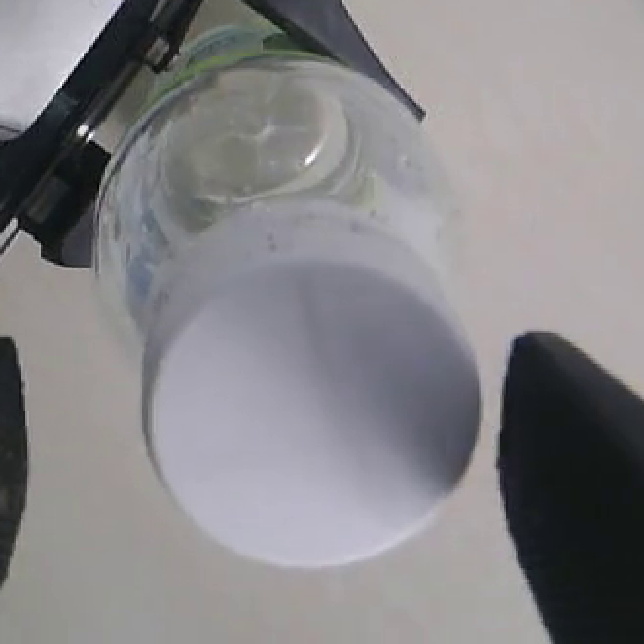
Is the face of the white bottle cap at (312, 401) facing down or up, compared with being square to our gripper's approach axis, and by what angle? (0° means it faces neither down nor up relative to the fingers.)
20 deg up
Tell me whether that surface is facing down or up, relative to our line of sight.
down
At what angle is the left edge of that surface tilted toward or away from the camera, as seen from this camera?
4 deg toward the camera
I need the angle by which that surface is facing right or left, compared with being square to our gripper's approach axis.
0 deg
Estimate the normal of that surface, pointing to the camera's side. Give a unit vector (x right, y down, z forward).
(0.09, 0.20, -0.98)
